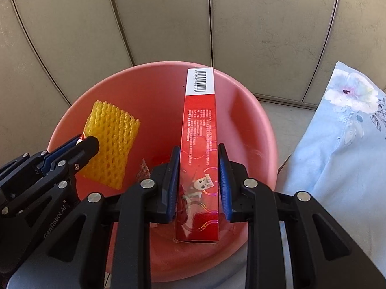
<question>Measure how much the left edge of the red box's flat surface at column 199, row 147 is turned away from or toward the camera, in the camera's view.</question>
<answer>Away from the camera by 6 degrees.</answer>
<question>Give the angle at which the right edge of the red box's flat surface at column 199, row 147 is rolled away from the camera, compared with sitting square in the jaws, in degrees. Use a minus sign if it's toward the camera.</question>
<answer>-6</answer>
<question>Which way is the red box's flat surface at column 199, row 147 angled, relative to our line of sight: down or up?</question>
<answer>Up.</answer>
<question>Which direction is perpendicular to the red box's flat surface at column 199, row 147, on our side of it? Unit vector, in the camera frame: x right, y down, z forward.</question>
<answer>x=-0.13, y=-0.47, z=-0.88</answer>
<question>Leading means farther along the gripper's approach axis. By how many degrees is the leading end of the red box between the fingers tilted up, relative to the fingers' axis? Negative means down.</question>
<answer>34</answer>
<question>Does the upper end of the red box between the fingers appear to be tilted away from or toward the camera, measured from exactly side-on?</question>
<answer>Away from the camera.</answer>
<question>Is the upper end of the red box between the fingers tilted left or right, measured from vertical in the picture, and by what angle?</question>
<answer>Right by 1 degree.</answer>
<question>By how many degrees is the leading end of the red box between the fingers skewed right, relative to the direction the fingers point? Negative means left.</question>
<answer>1</answer>
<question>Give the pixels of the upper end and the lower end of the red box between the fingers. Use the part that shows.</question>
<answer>column 200, row 67 and column 198, row 242</answer>
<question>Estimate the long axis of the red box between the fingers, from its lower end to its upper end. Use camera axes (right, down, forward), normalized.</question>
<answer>x=0.03, y=-0.88, z=0.47</answer>
